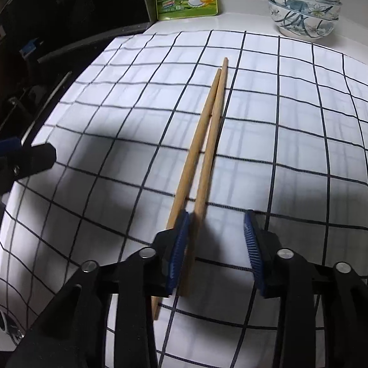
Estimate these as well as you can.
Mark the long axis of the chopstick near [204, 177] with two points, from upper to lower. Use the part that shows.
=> [228, 58] and [183, 296]
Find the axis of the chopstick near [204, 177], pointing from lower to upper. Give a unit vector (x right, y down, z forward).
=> [0.21, -0.92, 0.33]
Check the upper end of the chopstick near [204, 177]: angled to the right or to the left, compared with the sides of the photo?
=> to the right
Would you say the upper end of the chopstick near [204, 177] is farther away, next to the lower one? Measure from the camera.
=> yes
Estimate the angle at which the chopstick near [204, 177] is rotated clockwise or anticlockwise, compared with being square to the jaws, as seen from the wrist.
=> clockwise by 11°
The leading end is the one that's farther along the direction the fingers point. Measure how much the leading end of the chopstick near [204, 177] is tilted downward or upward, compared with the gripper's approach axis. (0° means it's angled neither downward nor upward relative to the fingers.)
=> upward by 50°
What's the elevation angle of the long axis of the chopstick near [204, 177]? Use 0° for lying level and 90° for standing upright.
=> 1°
